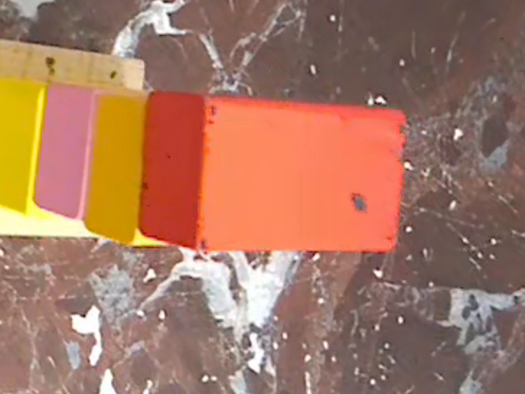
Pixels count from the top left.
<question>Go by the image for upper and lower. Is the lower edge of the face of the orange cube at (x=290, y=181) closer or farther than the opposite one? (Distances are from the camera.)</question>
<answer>farther</answer>
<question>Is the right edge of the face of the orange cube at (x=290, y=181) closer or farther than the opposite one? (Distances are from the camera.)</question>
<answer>farther</answer>
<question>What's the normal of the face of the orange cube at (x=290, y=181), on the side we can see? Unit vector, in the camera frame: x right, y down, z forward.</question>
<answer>x=0.79, y=0.15, z=-0.59</answer>
